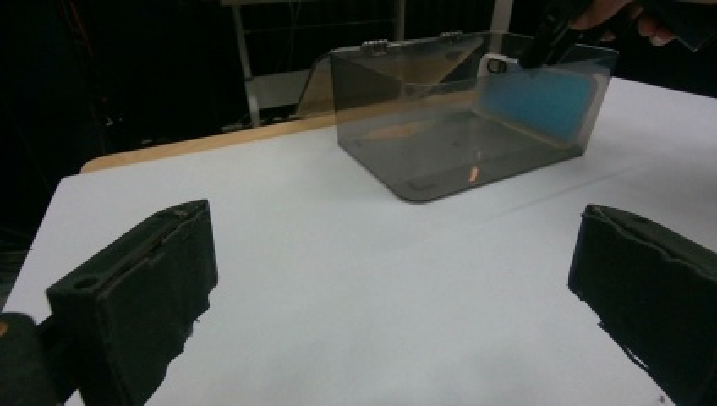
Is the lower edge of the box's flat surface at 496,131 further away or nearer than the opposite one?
further away
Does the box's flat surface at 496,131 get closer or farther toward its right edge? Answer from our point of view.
farther
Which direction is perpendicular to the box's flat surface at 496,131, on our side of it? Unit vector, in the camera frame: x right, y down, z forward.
x=0.42, y=0.49, z=-0.76
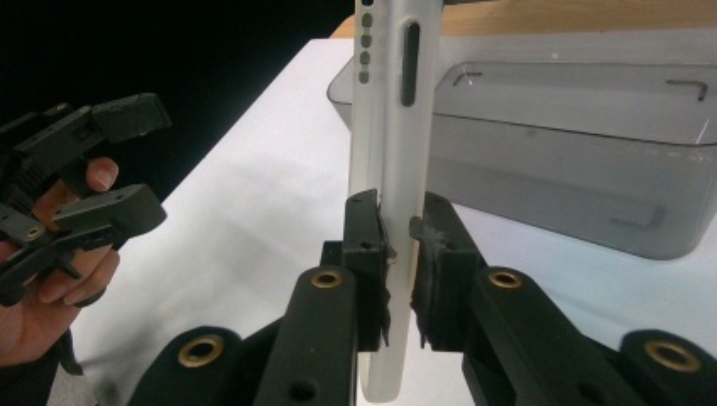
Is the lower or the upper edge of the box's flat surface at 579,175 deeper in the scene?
lower
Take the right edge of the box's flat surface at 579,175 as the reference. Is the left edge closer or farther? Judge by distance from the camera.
farther
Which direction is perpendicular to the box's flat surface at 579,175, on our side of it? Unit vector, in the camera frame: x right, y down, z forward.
x=-0.53, y=0.79, z=-0.29
